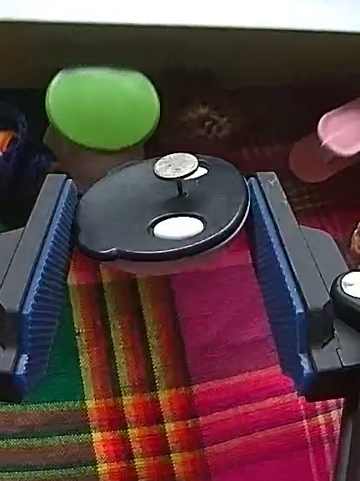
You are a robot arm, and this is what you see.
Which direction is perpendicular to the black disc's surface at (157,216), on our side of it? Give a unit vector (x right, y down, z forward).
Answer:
[-0.10, -0.61, -0.78]
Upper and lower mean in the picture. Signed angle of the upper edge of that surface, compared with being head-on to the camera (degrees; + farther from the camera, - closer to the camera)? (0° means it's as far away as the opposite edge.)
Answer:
41
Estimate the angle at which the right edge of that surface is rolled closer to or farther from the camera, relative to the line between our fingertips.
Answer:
closer to the camera by 8 degrees
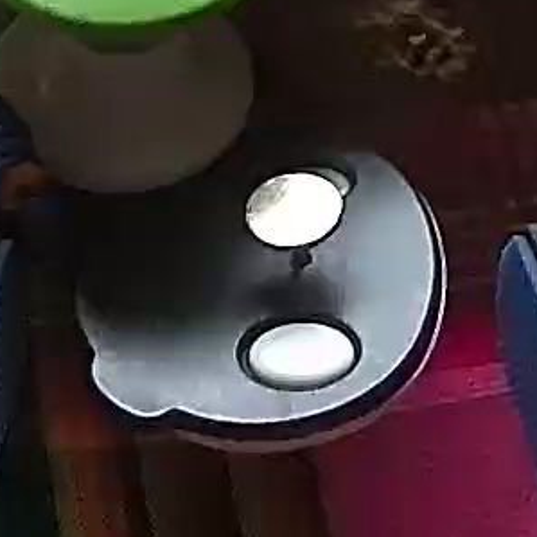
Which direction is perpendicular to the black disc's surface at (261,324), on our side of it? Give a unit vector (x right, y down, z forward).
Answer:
[-0.04, -0.60, -0.80]
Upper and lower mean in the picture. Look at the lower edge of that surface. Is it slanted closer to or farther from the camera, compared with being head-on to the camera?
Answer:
closer to the camera
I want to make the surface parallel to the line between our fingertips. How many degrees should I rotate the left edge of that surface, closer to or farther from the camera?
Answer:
turn it closer to the camera by 4 degrees
